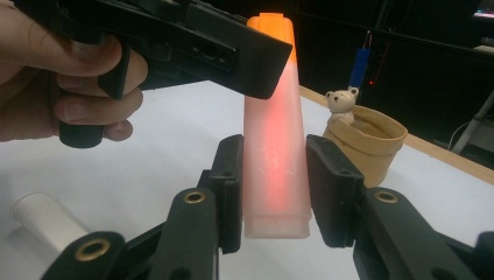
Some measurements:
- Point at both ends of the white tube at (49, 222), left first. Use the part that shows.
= (22, 197) and (73, 245)
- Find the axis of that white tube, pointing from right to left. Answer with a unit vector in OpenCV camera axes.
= [-0.84, -0.44, 0.32]
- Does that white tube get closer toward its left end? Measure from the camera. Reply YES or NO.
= NO
